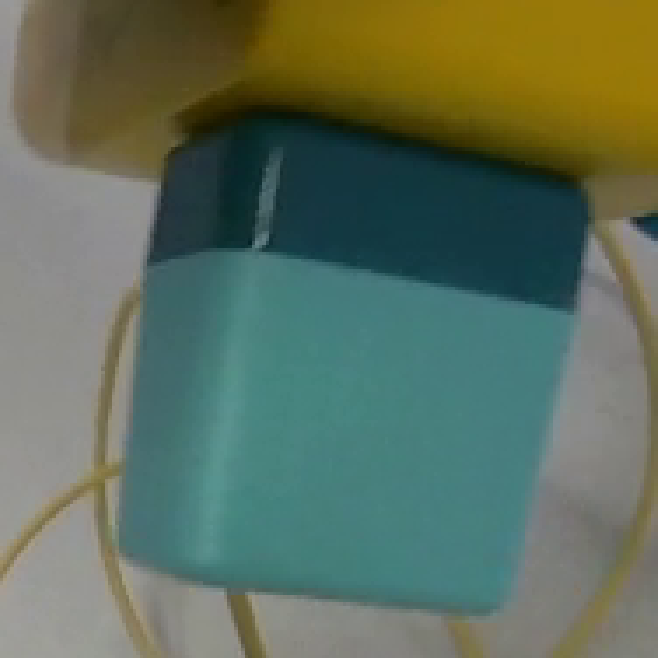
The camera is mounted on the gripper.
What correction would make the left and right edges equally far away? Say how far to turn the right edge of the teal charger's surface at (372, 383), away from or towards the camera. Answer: turn it towards the camera by 25°
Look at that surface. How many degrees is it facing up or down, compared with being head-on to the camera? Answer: down by 3°
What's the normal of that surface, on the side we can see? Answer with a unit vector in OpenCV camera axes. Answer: [0.39, 0.01, -0.92]
